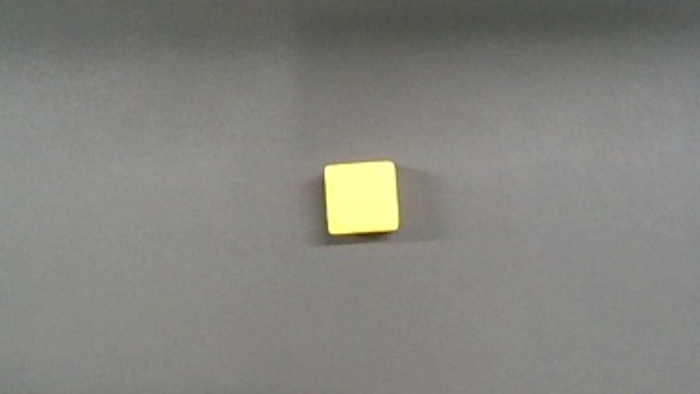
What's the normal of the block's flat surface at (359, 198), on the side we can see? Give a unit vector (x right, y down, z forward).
(-0.05, -0.05, -1.00)
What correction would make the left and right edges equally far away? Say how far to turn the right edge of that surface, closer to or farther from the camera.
Turn it farther from the camera by 2 degrees.
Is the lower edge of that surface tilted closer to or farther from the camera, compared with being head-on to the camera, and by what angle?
Closer by 3 degrees.
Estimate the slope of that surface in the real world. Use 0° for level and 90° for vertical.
3 degrees.
